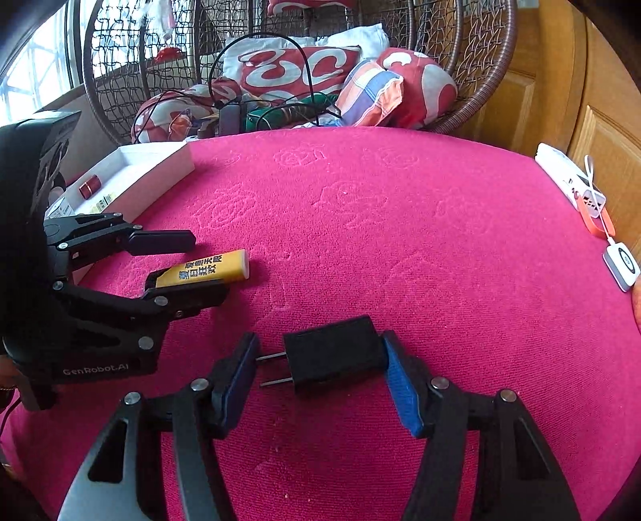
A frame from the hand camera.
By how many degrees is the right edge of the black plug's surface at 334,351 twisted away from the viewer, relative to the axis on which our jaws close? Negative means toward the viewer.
-1

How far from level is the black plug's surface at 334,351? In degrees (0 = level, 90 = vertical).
3 degrees

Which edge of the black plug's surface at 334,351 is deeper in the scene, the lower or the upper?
the upper edge

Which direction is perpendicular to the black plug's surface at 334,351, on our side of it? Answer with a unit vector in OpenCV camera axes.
(-0.01, -0.65, -0.76)

